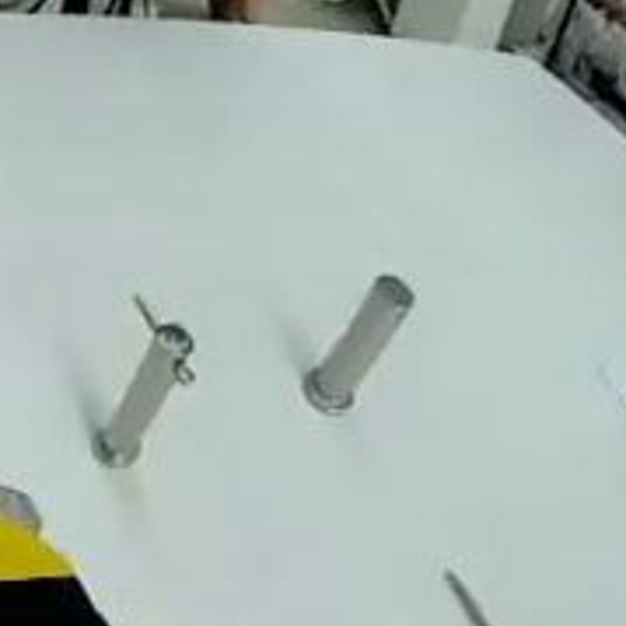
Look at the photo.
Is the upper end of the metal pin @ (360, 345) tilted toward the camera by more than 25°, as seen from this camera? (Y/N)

Y

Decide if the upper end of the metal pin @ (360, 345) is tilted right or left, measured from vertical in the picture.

right

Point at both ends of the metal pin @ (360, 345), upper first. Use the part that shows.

(401, 281) and (317, 408)

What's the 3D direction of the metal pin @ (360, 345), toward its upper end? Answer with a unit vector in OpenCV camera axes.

[0.44, -0.70, -0.56]

